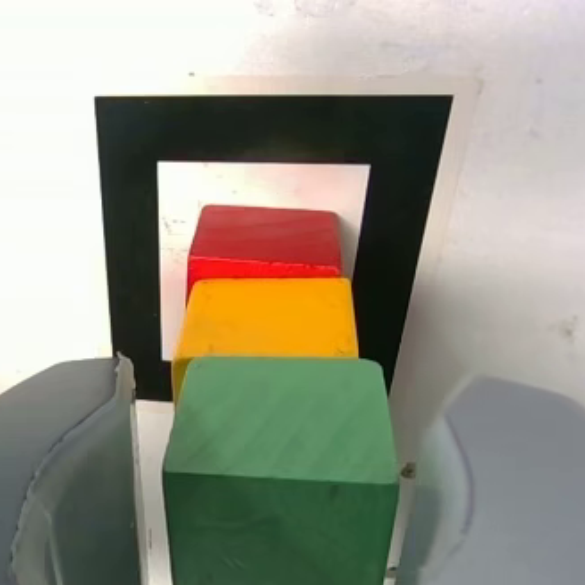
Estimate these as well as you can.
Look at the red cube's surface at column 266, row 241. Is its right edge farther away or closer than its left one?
farther away

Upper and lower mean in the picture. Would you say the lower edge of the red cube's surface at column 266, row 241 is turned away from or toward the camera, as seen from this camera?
toward the camera

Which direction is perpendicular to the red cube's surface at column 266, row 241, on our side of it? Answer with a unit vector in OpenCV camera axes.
x=0.10, y=-0.89, z=-0.45

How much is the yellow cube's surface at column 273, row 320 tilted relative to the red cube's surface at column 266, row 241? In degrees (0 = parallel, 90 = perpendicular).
5°

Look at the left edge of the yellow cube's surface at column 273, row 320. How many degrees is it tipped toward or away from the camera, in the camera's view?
0°

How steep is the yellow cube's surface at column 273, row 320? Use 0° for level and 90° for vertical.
89°

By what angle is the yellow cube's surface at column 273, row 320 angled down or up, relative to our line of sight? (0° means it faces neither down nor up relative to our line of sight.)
62° up

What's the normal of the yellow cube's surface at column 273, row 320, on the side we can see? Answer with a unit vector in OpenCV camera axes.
x=0.01, y=-0.90, z=-0.44

